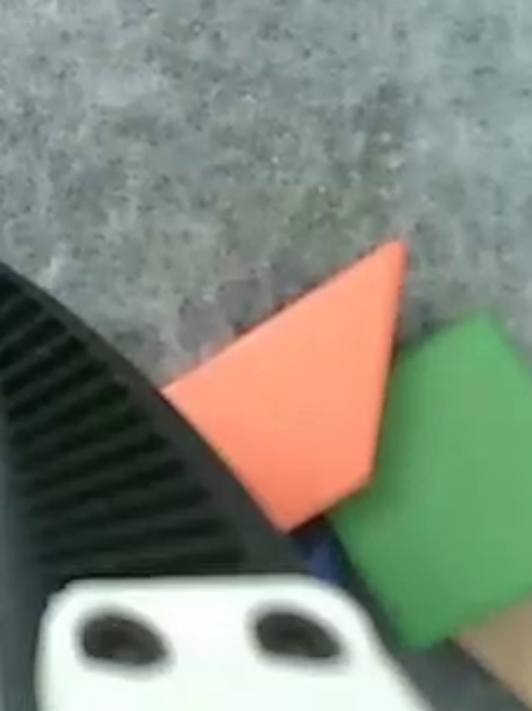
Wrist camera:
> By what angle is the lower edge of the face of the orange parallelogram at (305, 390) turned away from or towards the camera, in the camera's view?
Towards the camera by 7 degrees
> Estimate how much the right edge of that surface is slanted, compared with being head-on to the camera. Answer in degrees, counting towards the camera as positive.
5
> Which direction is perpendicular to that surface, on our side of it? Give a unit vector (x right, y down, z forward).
(-0.11, -0.15, -0.98)
